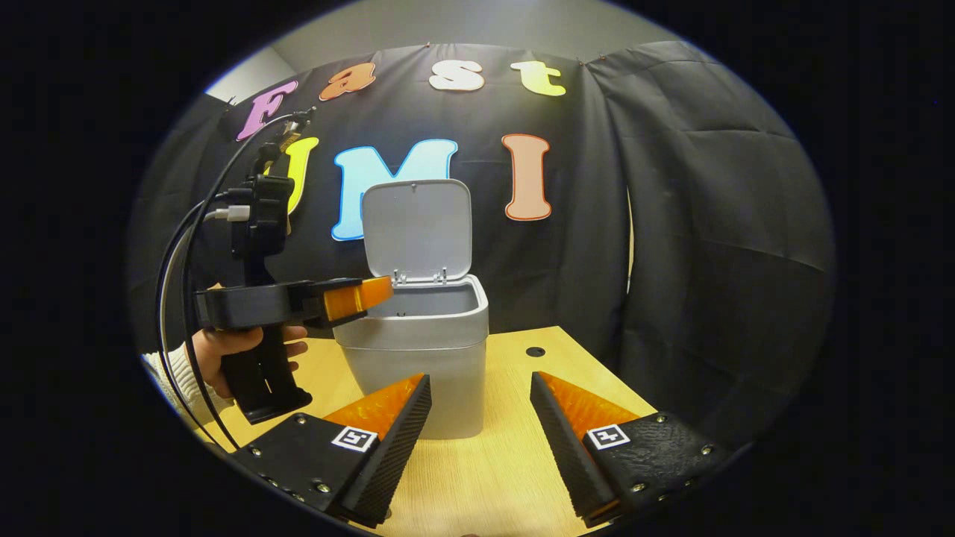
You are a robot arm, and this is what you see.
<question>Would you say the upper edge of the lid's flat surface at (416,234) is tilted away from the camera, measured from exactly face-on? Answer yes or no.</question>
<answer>No.</answer>
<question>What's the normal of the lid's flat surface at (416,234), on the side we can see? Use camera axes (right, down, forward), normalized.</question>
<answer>[0.13, 0.31, -0.94]</answer>
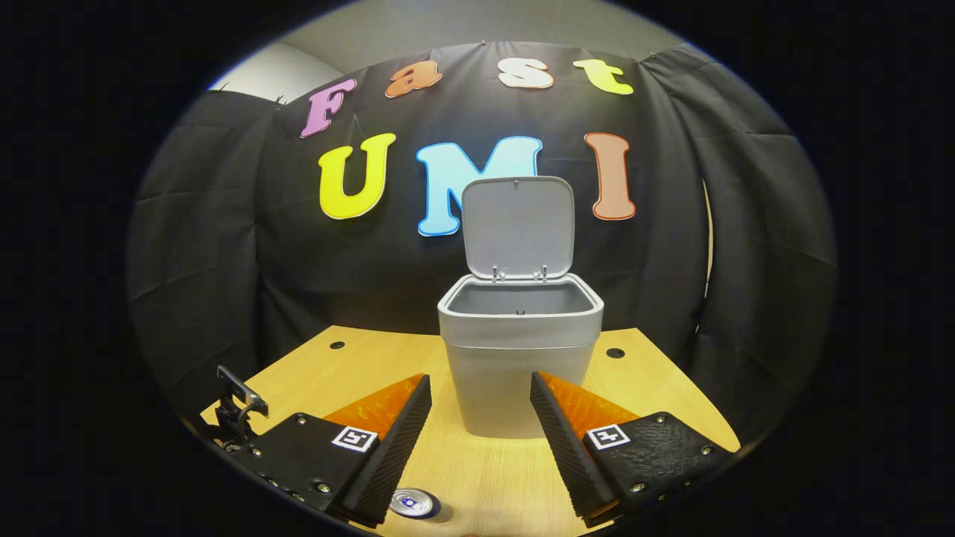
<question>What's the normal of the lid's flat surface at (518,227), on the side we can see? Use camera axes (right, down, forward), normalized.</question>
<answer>[-0.16, 0.32, -0.94]</answer>
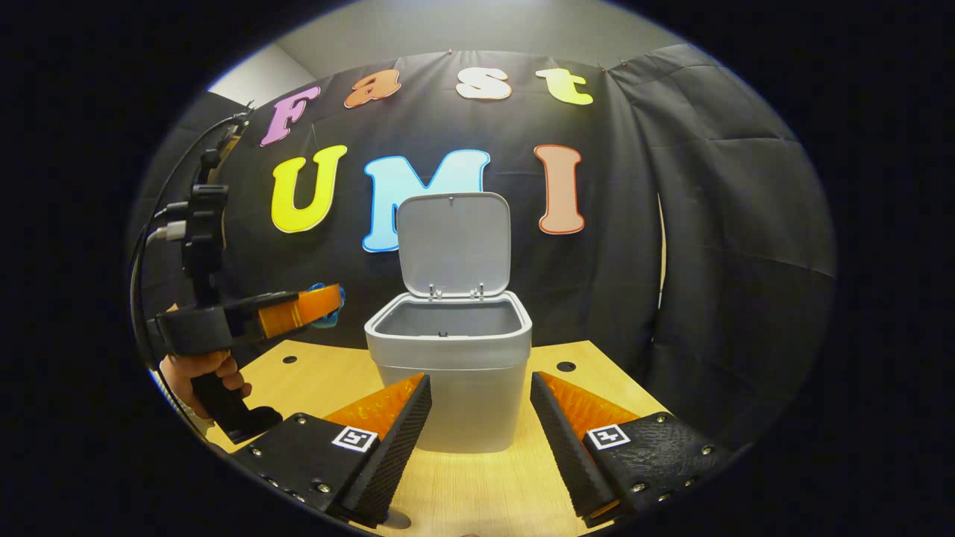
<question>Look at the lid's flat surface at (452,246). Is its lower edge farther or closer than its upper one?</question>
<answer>Farther.</answer>
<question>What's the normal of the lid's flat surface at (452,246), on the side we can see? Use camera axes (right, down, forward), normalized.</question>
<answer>[0.02, 0.27, -0.96]</answer>
